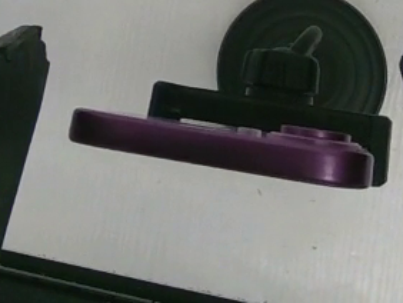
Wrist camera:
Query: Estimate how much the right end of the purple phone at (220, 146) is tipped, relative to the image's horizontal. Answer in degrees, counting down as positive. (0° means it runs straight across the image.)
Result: 9
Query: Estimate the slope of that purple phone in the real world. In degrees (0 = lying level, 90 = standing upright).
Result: 9°.
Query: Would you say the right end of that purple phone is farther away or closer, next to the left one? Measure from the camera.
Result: Closer.
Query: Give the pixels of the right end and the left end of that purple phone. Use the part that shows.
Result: (372, 170) and (70, 122)
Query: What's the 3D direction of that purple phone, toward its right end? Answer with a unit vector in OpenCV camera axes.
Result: [0.93, 0.15, -0.34]
